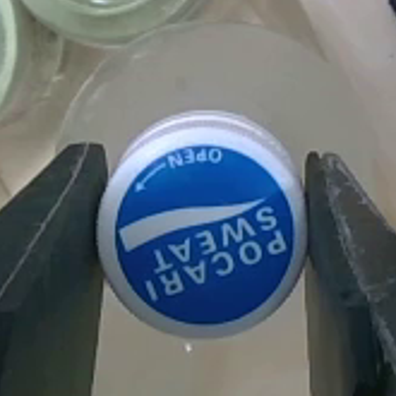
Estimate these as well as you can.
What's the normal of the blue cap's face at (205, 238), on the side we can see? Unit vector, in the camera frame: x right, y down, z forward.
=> (-0.04, 0.13, -0.99)
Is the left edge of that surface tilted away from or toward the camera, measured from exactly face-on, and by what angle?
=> Away from the camera by 2°.
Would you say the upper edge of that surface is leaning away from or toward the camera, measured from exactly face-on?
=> Toward the camera.
